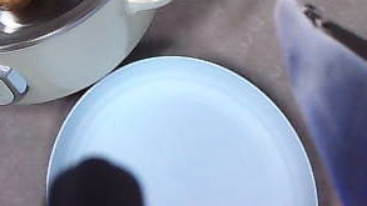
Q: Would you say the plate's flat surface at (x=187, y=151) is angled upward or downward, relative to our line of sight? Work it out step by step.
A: Normal (right, down, forward): x=0.01, y=-0.23, z=-0.97
Result: up
